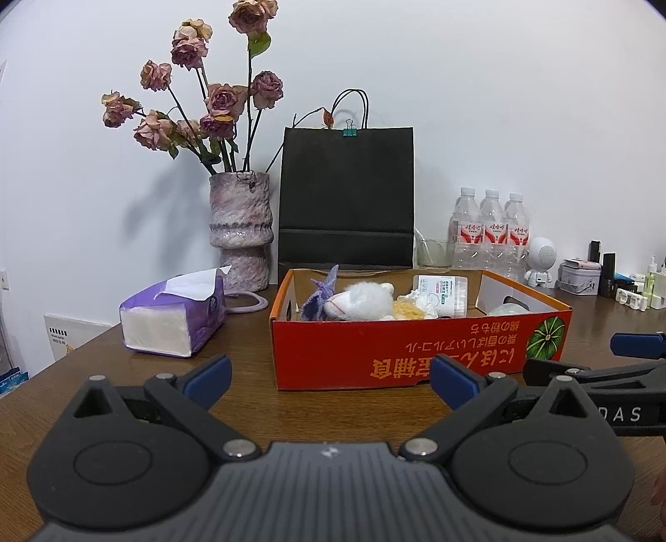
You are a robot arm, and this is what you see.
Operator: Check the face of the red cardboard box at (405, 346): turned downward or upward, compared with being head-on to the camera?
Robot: downward
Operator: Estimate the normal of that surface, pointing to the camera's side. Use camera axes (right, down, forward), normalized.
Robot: [0.05, 0.26, -0.96]
